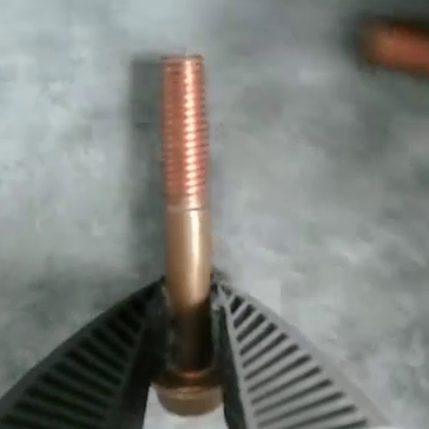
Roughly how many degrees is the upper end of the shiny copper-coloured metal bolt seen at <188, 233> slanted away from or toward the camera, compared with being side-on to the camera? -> Toward the camera by 13 degrees.
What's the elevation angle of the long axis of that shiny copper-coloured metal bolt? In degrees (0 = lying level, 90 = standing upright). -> 9 degrees.
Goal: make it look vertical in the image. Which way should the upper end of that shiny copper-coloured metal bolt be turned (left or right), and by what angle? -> Turn it right by 1 degree.
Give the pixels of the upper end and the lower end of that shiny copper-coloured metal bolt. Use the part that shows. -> <185, 56> and <192, 414>
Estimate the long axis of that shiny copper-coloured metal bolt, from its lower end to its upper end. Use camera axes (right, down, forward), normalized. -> x=-0.01, y=-0.98, z=-0.17
